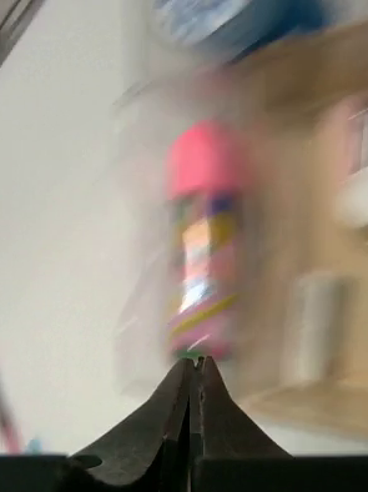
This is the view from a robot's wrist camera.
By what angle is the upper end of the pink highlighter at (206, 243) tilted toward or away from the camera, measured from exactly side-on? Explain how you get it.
Ends: upper (208, 121); lower (205, 358)
Axis, lower to upper (right, down, forward): x=0.01, y=-1.00, z=0.10
Result: Away by 6°
